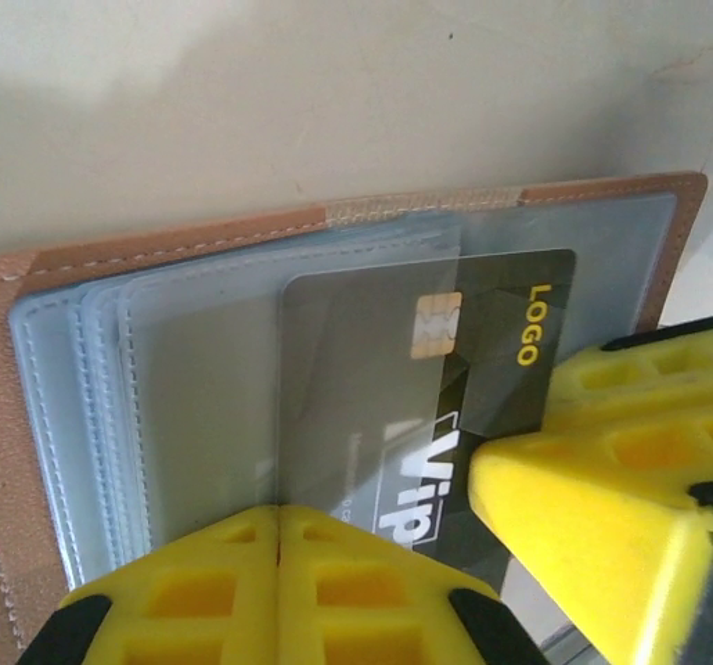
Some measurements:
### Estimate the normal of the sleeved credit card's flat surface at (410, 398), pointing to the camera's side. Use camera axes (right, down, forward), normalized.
(0.48, 0.37, -0.80)

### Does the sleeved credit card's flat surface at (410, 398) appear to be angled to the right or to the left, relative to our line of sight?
Right.

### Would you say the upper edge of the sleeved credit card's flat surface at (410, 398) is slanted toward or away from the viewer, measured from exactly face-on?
Toward.

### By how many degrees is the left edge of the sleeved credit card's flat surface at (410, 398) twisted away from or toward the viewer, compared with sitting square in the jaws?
21° toward.

